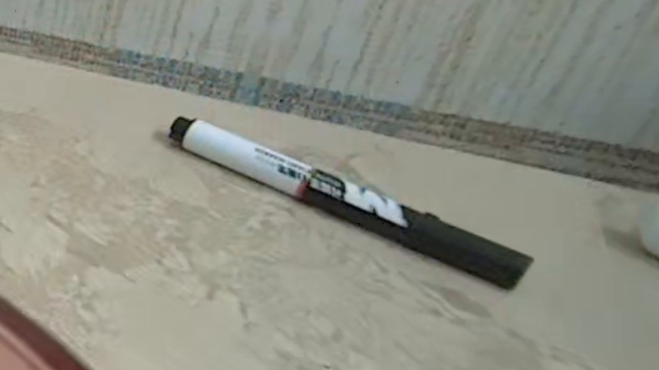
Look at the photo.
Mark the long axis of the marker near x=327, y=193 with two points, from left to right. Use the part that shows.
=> x=171, y=125 and x=522, y=276
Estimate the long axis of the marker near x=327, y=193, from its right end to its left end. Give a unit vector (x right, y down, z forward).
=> x=-0.88, y=-0.44, z=0.15
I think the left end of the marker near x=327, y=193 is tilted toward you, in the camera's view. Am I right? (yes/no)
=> No
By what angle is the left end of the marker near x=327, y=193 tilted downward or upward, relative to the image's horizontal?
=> 23° up
